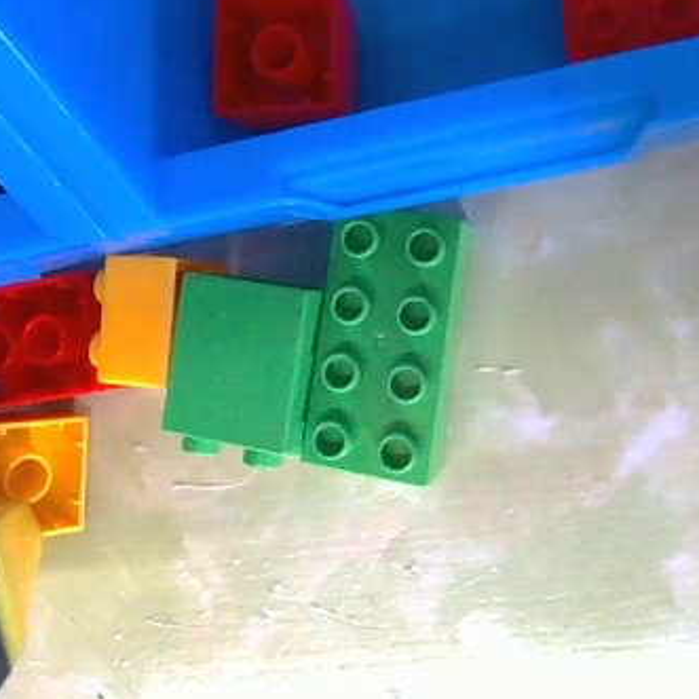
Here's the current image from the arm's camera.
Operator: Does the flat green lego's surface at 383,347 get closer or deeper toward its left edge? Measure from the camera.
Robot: deeper
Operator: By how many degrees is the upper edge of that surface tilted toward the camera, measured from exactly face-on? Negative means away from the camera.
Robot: 4
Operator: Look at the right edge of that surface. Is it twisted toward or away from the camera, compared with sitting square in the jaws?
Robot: toward
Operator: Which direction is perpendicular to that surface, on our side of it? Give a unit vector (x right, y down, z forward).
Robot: [-0.25, 0.07, -0.97]
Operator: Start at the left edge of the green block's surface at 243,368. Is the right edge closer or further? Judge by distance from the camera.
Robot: closer
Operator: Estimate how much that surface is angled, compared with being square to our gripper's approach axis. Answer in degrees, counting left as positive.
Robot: 15
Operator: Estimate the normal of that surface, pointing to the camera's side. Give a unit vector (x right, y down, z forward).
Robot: [-0.26, 0.07, -0.96]
